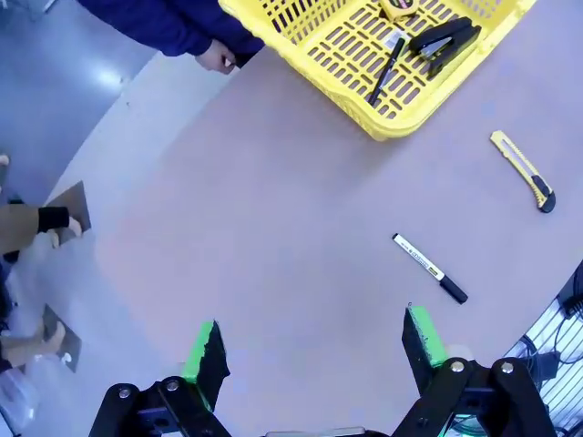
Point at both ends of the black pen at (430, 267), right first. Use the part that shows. (465, 301) and (394, 234)
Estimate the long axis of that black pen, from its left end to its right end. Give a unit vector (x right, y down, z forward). [0.72, 0.66, -0.20]
